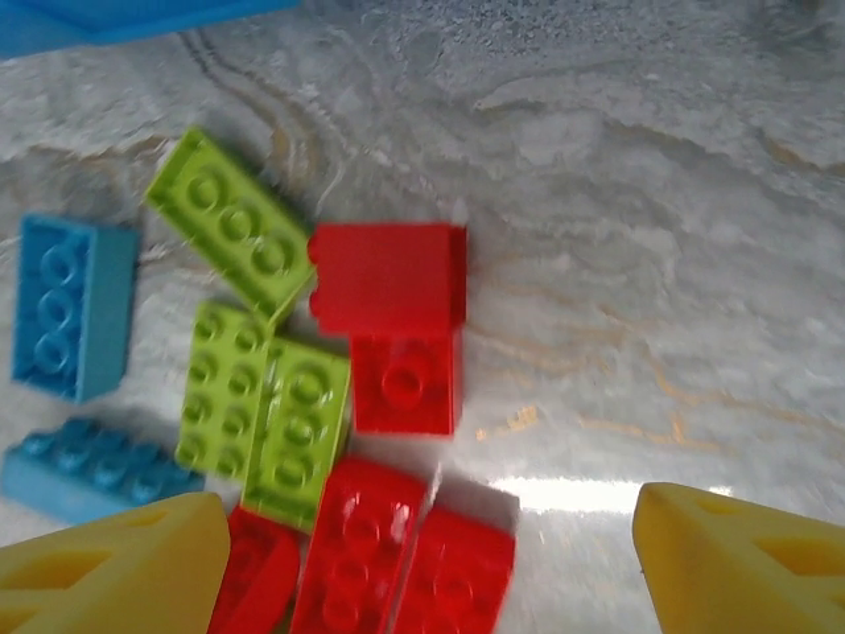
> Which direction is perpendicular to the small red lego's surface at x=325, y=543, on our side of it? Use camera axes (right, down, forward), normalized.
x=-0.20, y=0.15, z=-0.97
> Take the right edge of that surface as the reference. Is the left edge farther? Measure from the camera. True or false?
True
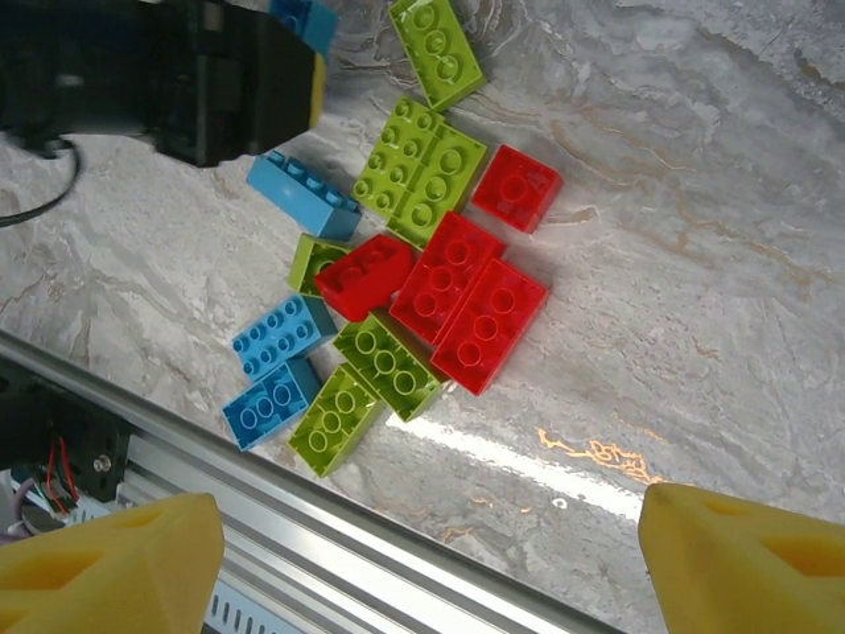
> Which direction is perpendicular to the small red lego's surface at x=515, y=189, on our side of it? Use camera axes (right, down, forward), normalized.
x=-0.39, y=0.18, z=-0.90
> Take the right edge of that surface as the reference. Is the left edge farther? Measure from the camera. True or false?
True
